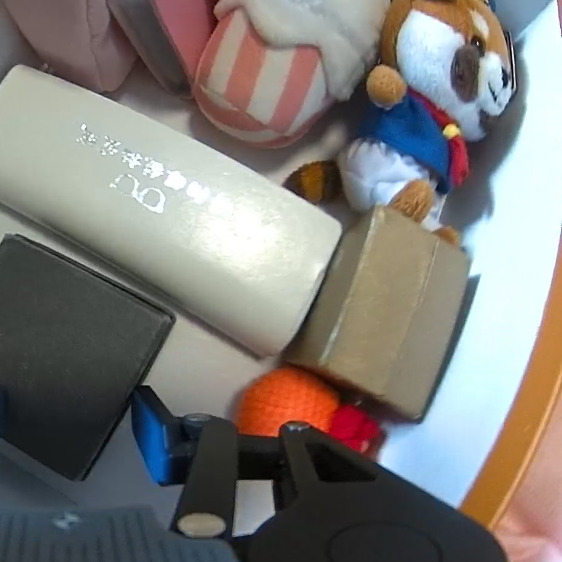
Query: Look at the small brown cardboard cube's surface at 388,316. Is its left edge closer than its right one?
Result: Yes
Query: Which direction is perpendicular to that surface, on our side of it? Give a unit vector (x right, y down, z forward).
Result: (0.17, -0.12, -0.98)
